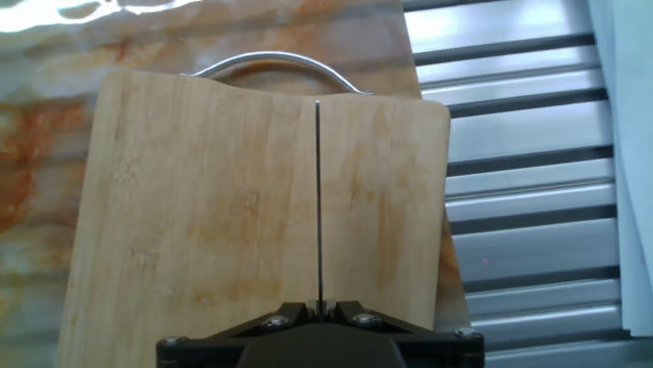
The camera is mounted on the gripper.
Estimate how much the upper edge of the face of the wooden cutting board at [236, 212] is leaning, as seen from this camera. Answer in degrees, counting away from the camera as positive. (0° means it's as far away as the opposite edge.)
1
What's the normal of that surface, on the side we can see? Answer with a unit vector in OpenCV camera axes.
x=-0.05, y=-0.08, z=-1.00
